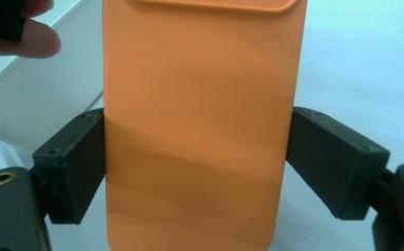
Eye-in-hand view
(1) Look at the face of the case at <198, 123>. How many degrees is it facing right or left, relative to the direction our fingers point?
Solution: Left by 2°
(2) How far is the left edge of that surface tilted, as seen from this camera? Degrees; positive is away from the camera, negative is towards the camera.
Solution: -3
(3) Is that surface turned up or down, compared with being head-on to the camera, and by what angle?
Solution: Down by 4°
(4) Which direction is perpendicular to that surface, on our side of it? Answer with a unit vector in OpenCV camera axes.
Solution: x=0.06, y=0.07, z=-1.00
